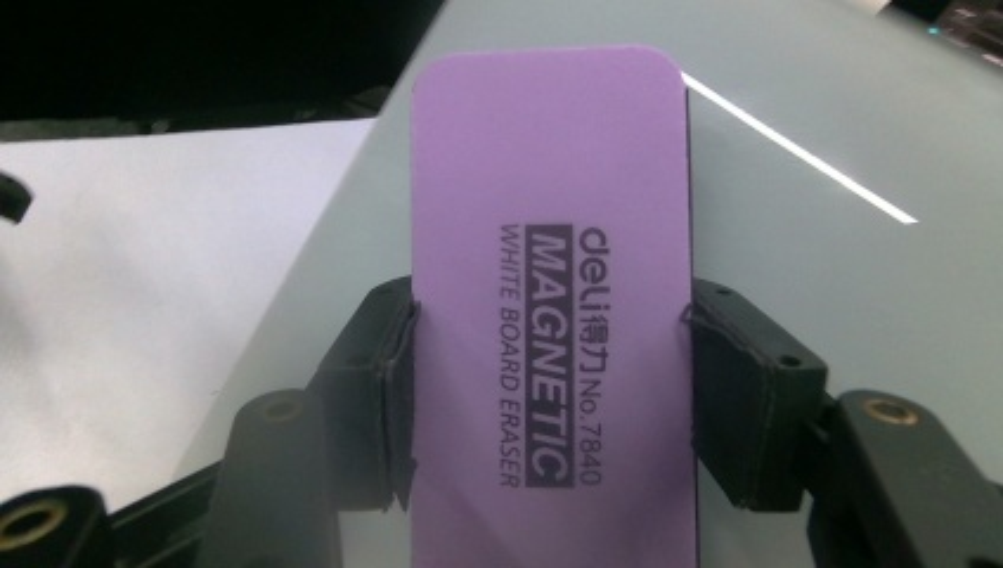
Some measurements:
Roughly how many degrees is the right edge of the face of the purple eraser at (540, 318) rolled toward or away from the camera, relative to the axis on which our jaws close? 6 degrees toward
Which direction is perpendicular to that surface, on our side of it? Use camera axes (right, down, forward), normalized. (-0.10, -0.02, -1.00)
